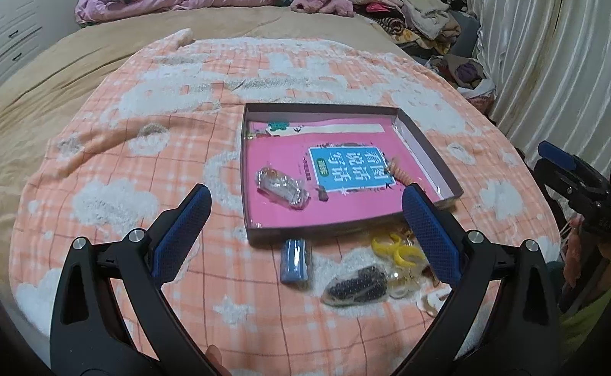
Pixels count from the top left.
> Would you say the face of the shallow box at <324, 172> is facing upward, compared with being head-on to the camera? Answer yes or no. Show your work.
Normal (right, down, forward): (0.15, -0.60, -0.78)
Result: Yes
